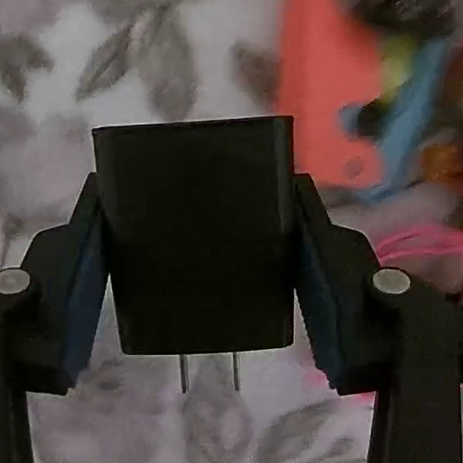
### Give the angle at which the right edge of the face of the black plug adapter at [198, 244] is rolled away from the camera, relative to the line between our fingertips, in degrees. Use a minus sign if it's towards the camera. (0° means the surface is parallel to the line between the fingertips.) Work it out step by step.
Normal (right, down, forward): (0.01, 0.29, -0.96)
Line between the fingertips: (1.00, -0.01, 0.09)
Result: -5

